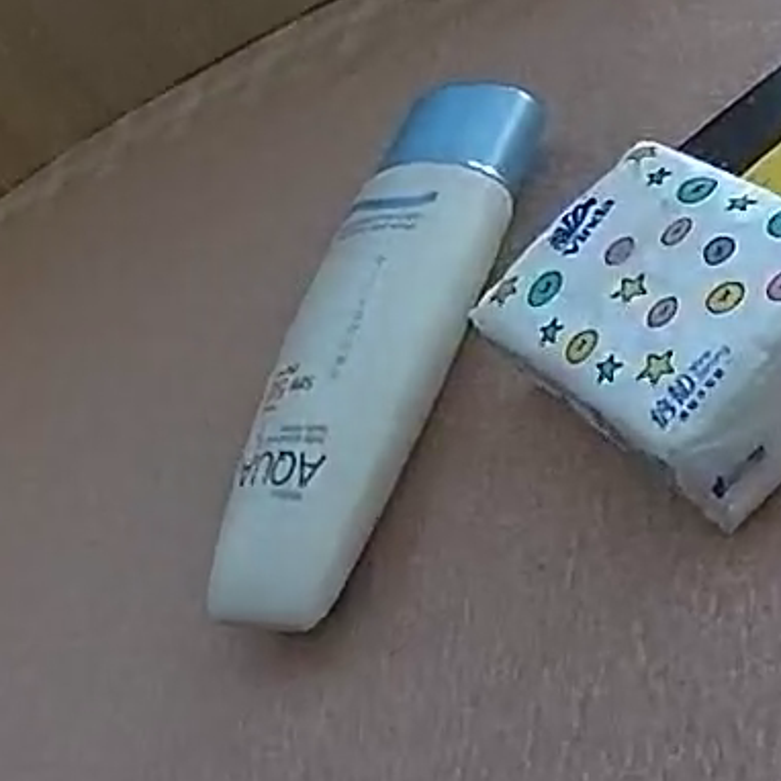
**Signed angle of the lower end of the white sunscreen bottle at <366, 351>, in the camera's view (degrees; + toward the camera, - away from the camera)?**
25

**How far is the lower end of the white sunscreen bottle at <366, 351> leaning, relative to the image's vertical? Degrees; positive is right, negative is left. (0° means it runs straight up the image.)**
-23

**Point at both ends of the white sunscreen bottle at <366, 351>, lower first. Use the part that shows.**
<258, 634> and <492, 77>

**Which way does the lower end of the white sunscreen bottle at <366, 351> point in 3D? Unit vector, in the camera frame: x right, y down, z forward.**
[-0.33, 0.87, -0.37]

